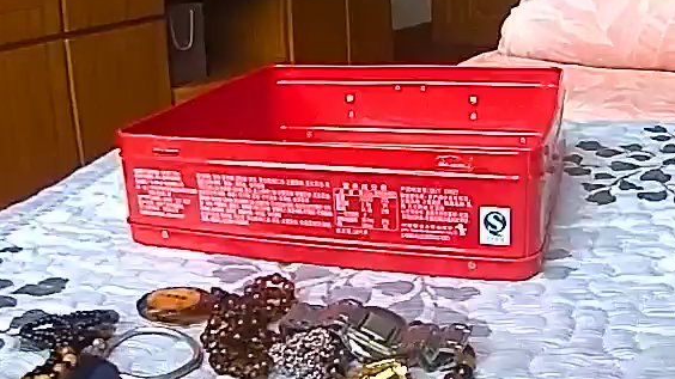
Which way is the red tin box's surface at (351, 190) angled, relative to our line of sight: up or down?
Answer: down
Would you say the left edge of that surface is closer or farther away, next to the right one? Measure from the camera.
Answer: farther away
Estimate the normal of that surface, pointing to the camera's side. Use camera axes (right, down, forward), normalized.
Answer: x=-0.34, y=0.31, z=-0.89
